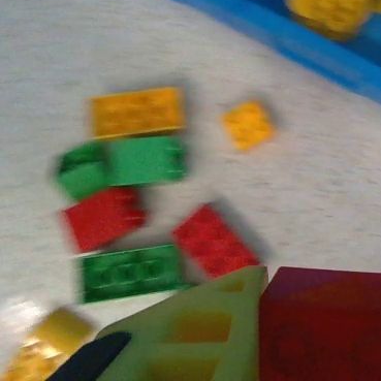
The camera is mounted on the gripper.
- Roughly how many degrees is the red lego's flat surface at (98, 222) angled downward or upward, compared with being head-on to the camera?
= 0°.
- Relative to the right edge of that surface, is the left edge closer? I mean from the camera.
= No.
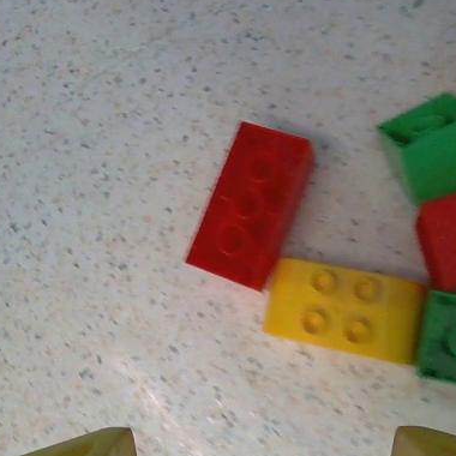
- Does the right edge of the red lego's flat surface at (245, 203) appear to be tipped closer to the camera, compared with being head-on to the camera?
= Yes.
